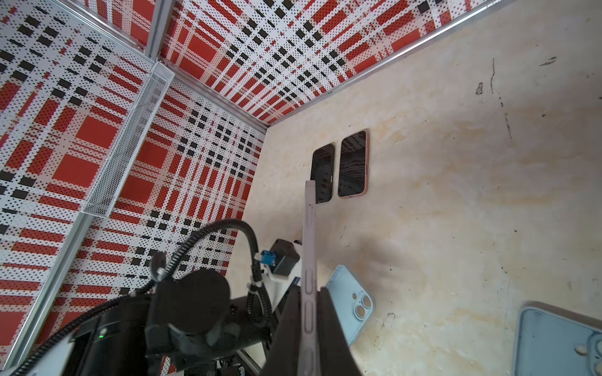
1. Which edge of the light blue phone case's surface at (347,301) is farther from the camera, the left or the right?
left
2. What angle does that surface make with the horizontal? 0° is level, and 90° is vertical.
9°
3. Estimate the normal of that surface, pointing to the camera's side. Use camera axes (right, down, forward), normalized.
x=-0.64, y=-0.30, z=-0.71
